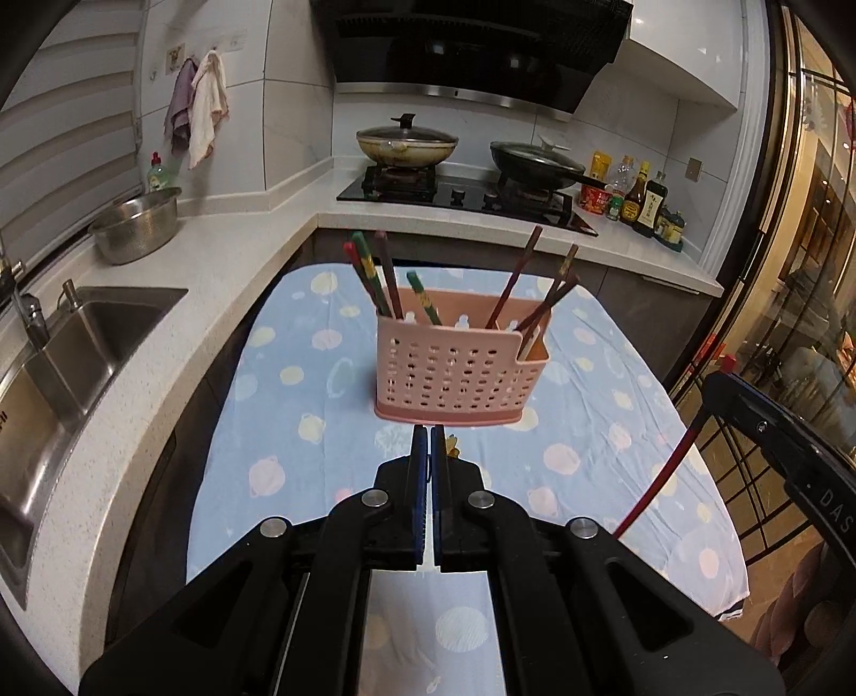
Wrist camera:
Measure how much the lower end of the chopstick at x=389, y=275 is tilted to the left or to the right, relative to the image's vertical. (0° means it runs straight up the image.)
13° right.
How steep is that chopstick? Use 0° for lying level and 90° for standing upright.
69°.
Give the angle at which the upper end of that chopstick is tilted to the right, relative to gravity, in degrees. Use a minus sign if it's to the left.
-12
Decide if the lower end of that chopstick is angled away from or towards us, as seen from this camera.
Away.
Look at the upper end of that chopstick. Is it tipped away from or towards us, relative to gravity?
Towards.
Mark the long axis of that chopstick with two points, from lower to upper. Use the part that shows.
x=399, y=319 and x=380, y=230
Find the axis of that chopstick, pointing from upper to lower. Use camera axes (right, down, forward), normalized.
x=0.06, y=0.50, z=0.87
